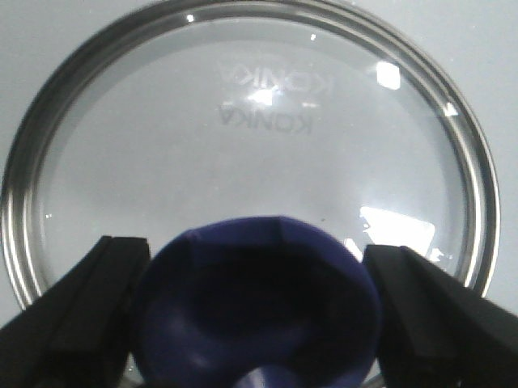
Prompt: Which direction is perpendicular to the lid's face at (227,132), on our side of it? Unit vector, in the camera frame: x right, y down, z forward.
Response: [0.02, 0.27, -0.96]

